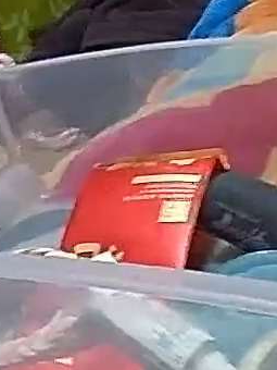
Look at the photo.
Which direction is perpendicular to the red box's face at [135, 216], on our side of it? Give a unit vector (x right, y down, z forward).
[-0.38, -0.63, -0.68]
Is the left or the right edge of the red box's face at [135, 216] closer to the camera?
right
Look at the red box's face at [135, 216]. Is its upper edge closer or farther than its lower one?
farther
